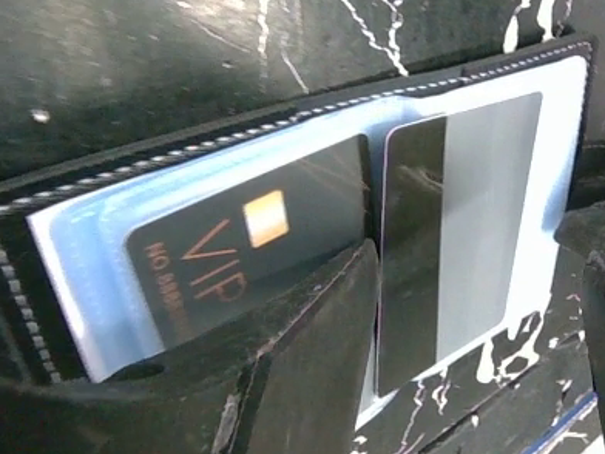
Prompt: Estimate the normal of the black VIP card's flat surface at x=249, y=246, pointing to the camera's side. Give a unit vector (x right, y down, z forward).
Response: [0.51, 0.41, -0.76]

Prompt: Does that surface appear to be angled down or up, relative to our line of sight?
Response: Down.

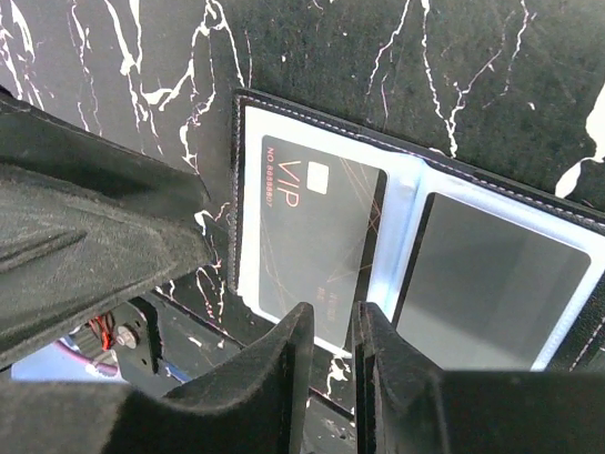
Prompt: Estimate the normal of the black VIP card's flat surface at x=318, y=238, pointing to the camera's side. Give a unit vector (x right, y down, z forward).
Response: [-0.59, 0.34, -0.73]

